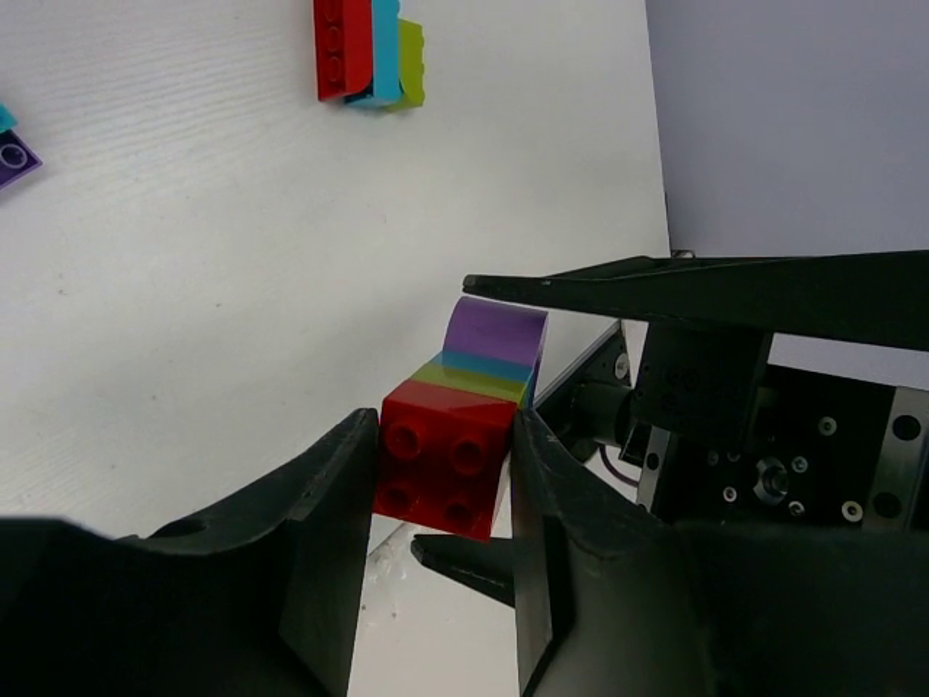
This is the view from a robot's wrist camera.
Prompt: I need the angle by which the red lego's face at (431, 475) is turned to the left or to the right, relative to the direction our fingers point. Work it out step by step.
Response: Normal (right, down, forward): (-0.15, 0.20, -0.97)
Fingers: (0.00, -0.76, 0.65)
Result: To the left by 11°

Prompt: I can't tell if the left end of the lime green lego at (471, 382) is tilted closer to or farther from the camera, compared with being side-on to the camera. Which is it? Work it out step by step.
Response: Ends: left (413, 369); right (530, 394)
Axis, right to left (right, down, forward): (-0.95, -0.19, 0.25)
Result: Farther from the camera

